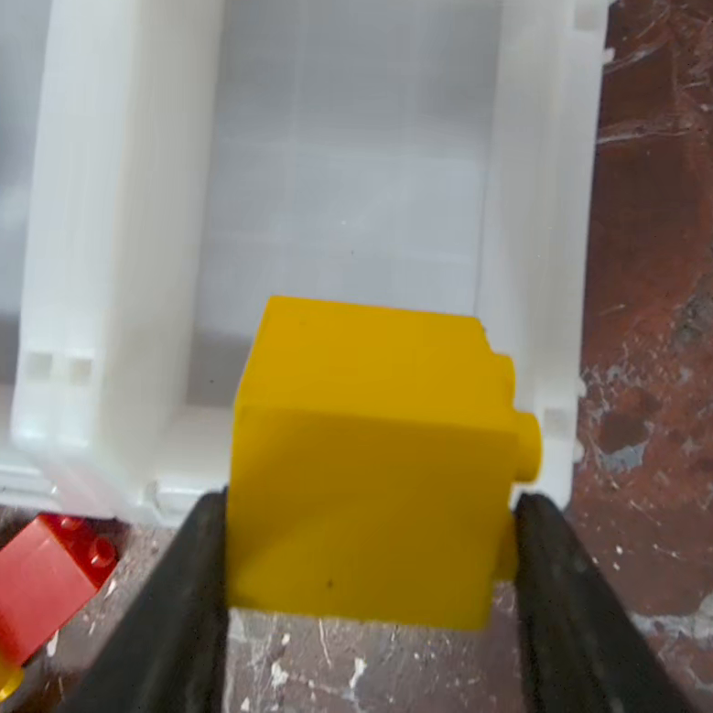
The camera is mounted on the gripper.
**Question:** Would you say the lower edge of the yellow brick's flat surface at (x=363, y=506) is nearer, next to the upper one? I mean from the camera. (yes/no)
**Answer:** No.

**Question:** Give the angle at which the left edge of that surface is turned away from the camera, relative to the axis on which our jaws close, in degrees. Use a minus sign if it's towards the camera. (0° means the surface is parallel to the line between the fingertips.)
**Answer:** -1

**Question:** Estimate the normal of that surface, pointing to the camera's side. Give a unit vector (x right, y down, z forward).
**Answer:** [0.01, 0.44, -0.90]

